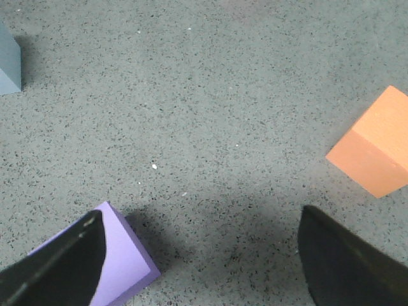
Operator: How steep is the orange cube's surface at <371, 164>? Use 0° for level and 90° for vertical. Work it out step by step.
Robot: Normal (right, down, forward): x=-0.70, y=0.66, z=-0.28
Up: x=0.02, y=-0.38, z=-0.92
Result: 89°
